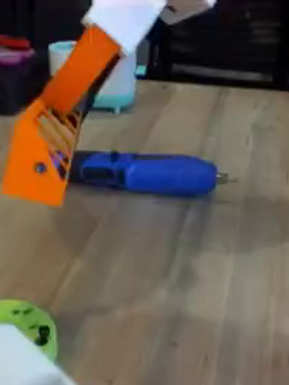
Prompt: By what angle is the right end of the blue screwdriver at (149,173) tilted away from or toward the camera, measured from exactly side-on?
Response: Toward the camera by 8 degrees.

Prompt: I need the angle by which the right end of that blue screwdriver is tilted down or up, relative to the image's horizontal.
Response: Down by 5 degrees.

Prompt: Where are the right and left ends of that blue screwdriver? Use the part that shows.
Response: (229,180) and (70,167)

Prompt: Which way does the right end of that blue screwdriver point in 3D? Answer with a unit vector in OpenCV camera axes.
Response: (0.99, 0.09, -0.14)

